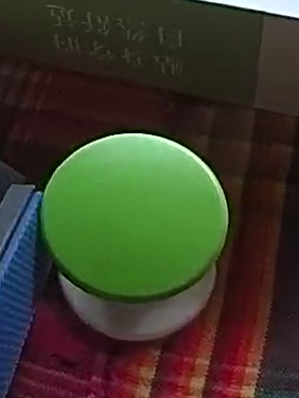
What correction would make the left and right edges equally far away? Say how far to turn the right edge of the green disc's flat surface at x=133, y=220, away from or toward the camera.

turn it 3 degrees away from the camera

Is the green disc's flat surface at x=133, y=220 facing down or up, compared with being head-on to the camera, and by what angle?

21 degrees up

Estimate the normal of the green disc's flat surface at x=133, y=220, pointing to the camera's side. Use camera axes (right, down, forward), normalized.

[-0.03, -0.39, -0.92]

